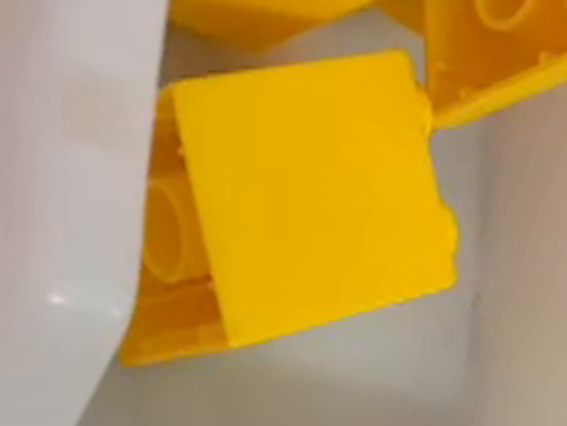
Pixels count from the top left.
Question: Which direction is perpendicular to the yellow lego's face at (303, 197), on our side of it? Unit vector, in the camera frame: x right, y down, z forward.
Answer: (0.53, -0.14, -0.84)

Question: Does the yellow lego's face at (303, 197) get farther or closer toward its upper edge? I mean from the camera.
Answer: farther

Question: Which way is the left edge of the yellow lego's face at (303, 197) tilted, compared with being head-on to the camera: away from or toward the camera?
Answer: toward

